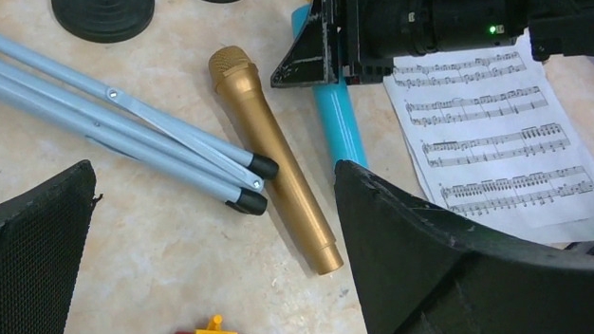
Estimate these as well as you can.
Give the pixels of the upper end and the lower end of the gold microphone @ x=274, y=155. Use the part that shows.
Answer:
x=221, y=48 and x=331, y=271
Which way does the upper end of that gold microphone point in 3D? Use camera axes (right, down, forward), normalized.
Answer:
(-0.44, -0.89, 0.08)
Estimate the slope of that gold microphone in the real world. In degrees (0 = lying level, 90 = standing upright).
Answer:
5 degrees
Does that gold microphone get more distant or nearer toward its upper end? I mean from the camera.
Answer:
More distant
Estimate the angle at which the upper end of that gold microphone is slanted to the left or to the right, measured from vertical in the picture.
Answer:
To the left by 26 degrees
